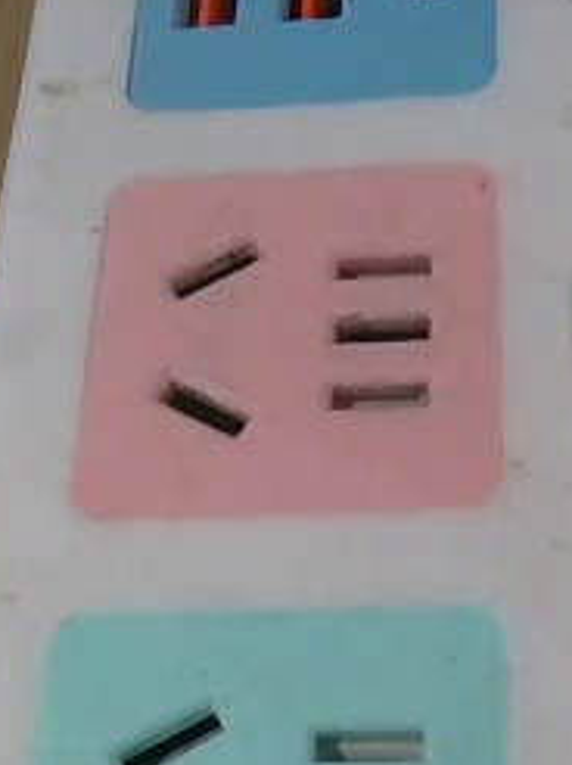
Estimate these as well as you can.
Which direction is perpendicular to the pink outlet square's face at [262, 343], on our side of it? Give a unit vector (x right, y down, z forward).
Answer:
x=-0.18, y=-0.58, z=-0.80
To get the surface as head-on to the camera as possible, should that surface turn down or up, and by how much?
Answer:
turn it down by 38°
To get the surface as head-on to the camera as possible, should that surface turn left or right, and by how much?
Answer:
turn it right by 14°
